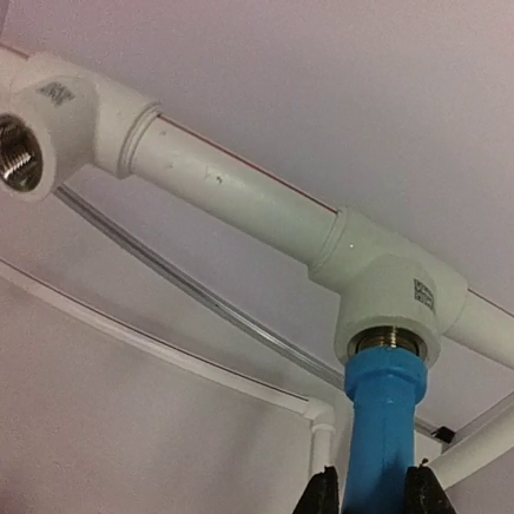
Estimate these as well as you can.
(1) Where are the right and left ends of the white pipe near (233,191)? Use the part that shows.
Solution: (324,245) and (142,136)
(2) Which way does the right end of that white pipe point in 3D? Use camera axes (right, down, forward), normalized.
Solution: [0.87, 0.50, 0.06]
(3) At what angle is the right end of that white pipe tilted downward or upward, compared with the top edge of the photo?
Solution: 31° downward.
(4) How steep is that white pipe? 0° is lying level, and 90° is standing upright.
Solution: 3°.
